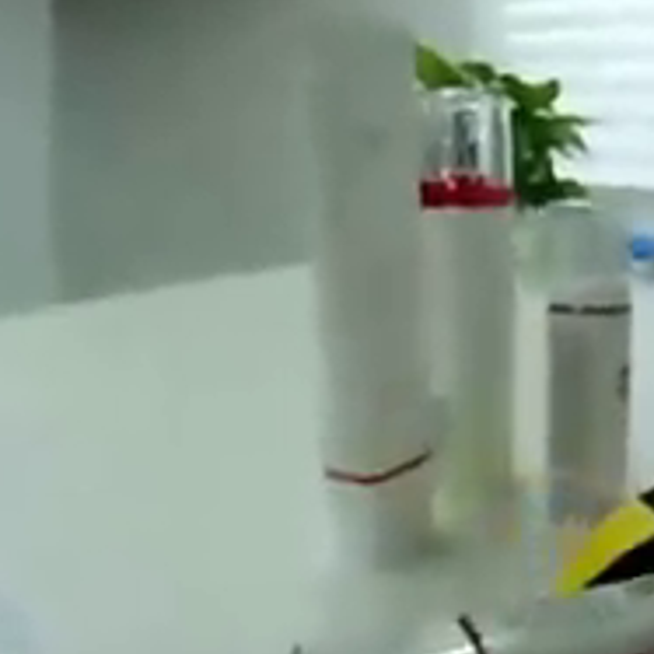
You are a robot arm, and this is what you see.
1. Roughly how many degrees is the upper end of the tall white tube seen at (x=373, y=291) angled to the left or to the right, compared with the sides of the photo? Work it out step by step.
Ends: upper (x=361, y=20); lower (x=391, y=564)
Result: 3 degrees to the left
